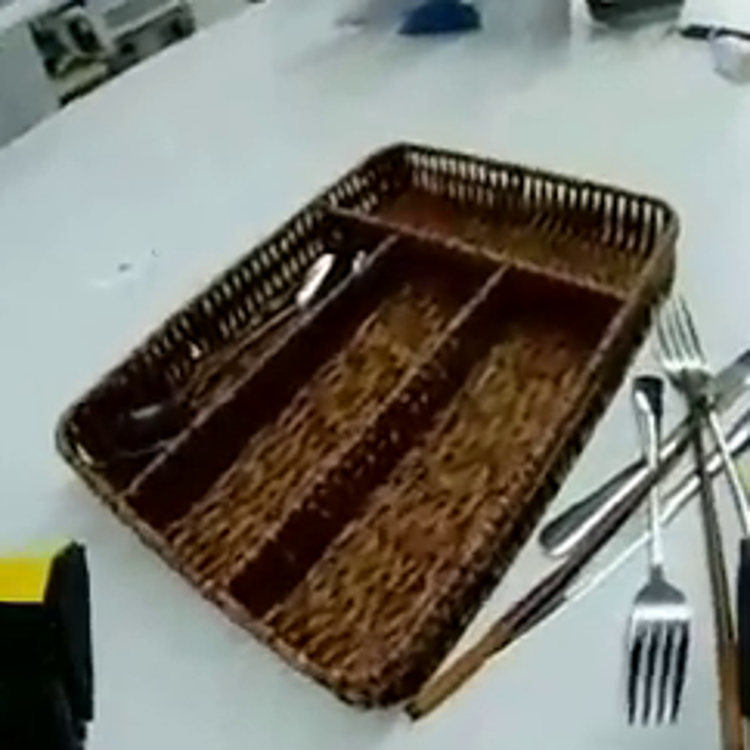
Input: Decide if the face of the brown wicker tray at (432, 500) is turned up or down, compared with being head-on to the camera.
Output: Up.
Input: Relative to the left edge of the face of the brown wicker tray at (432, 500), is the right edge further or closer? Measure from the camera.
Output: Closer.
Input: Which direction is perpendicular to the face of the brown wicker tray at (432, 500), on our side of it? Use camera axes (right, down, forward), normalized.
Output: (-0.19, -0.66, -0.73)
